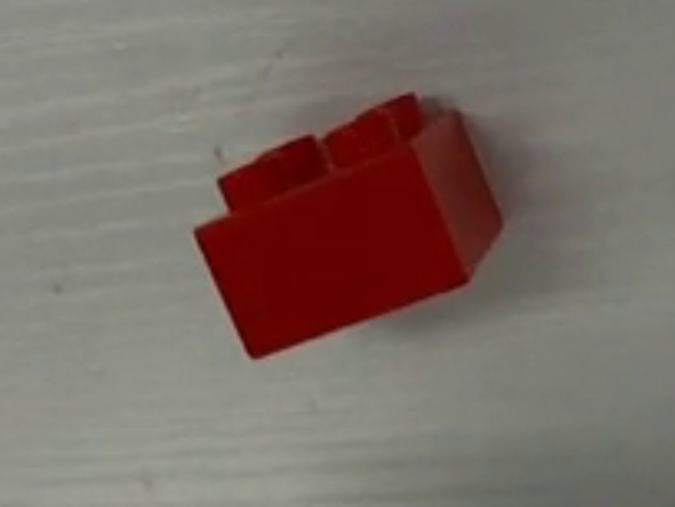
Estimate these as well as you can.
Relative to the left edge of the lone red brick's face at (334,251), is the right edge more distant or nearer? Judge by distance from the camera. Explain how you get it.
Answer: Normal (right, down, forward): (-0.25, 0.28, -0.93)
Result: nearer
